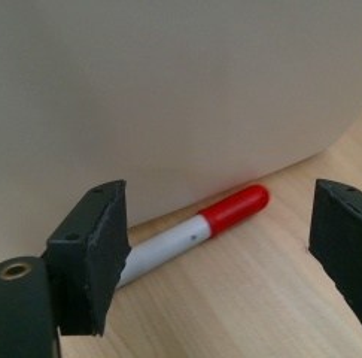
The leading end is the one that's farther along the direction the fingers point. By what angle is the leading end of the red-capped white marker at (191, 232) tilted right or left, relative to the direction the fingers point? 62 deg right
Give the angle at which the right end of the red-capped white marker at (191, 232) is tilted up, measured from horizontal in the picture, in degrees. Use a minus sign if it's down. 28
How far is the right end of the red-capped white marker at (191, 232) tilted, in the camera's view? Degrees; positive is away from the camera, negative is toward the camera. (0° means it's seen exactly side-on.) 17
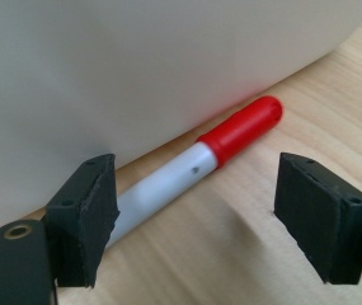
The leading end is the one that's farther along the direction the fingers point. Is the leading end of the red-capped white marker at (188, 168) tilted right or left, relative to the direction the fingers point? right
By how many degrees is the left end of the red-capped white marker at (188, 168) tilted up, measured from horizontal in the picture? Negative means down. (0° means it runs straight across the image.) -37
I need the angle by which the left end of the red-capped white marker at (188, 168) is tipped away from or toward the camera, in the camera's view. 17 deg toward
